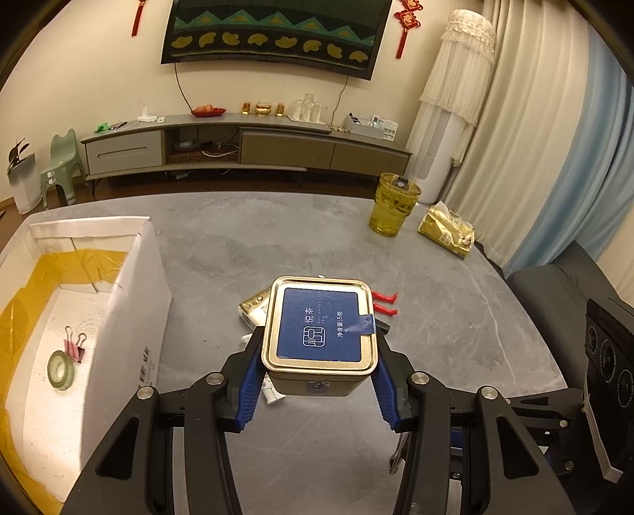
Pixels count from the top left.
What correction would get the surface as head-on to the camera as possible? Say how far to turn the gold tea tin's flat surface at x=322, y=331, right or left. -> Turn it 6 degrees left
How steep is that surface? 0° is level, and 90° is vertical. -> 12 degrees
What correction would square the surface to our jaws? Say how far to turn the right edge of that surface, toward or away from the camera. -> Turn it 3 degrees toward the camera
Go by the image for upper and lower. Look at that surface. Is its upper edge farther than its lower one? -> Yes
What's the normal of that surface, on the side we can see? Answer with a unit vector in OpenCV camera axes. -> x=0.07, y=-0.66, z=-0.75
